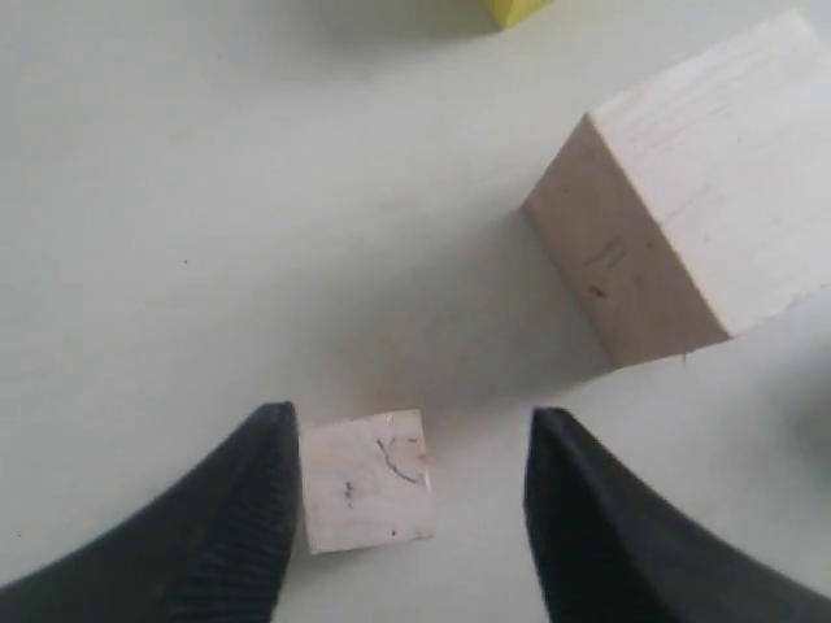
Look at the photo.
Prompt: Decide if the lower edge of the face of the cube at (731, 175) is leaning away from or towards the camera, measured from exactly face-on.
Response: towards

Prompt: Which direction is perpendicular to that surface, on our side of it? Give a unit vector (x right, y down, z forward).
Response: (0.06, -0.16, -0.99)

